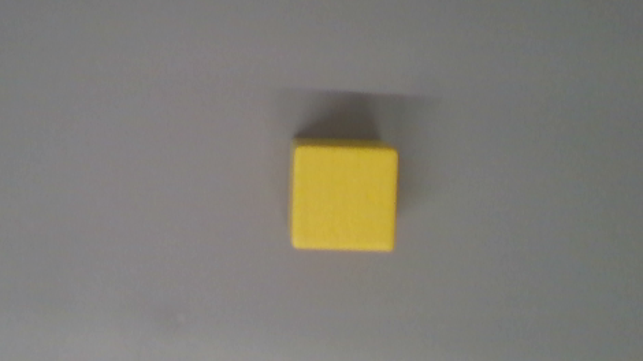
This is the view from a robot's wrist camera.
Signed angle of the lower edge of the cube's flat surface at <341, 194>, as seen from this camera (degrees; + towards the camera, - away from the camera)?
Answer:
-7
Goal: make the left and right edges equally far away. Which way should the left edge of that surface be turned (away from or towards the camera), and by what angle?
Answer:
turn it away from the camera by 6°
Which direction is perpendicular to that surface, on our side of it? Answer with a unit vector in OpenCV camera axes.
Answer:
[0.09, 0.11, -0.99]
